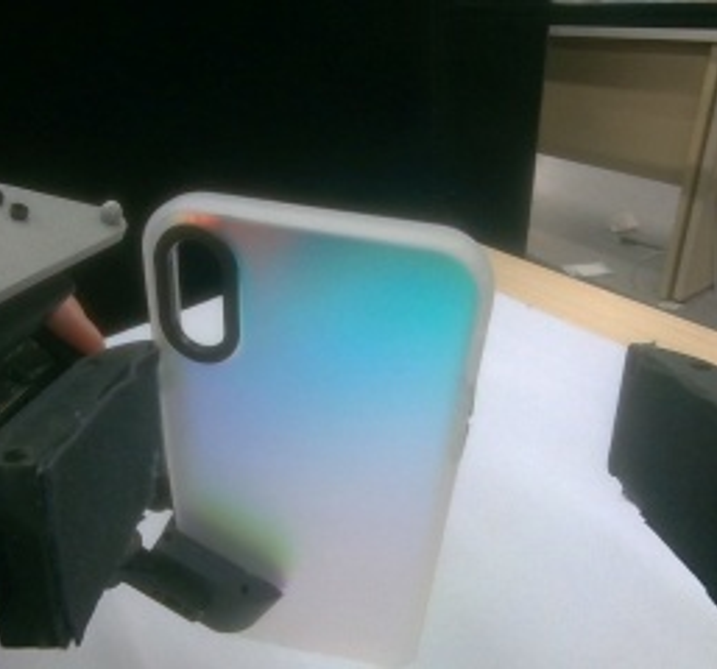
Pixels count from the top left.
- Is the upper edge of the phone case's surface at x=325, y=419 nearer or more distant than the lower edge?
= Nearer.
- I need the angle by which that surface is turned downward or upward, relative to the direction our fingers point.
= Down by 11 deg.
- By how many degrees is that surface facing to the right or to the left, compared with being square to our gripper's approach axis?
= Left by 11 deg.
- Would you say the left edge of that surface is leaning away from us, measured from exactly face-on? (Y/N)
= Y
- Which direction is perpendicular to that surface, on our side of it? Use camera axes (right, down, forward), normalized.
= (-0.15, 0.48, -0.87)
